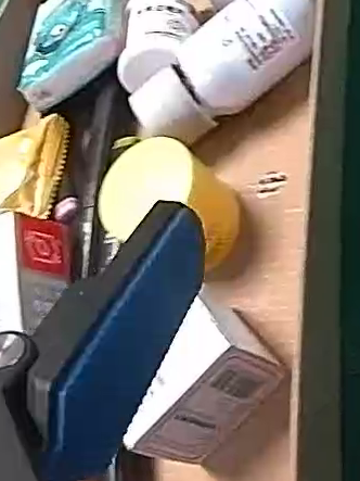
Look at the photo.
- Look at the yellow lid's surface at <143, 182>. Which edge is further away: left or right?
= the left edge
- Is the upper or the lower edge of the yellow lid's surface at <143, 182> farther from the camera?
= the upper edge
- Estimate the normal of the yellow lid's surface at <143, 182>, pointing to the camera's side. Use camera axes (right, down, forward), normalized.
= (-0.54, -0.37, -0.76)
